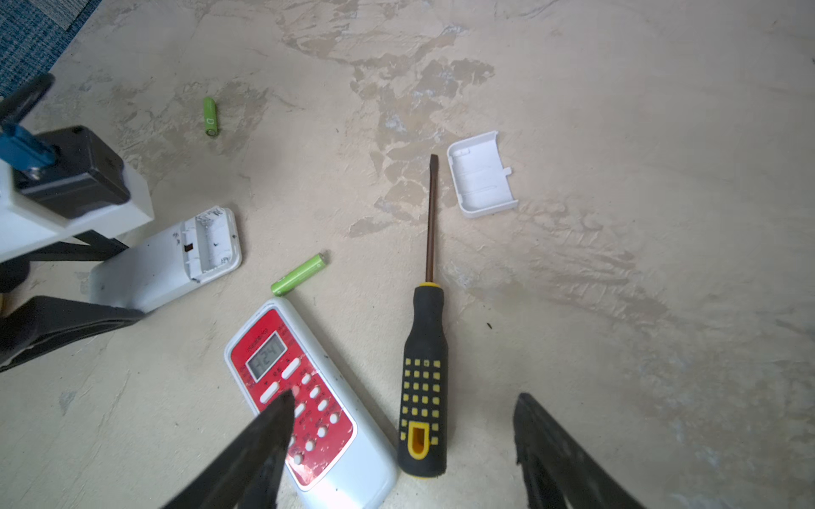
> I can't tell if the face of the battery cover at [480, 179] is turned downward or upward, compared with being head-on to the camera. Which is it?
Upward.
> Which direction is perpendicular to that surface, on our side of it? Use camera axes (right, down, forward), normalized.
x=-0.14, y=-0.27, z=-0.95
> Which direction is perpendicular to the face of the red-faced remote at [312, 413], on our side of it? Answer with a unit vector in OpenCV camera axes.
x=-0.21, y=-0.29, z=-0.93
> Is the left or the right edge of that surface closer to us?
The right edge.
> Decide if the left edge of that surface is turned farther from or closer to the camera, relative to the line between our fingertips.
Farther from the camera.
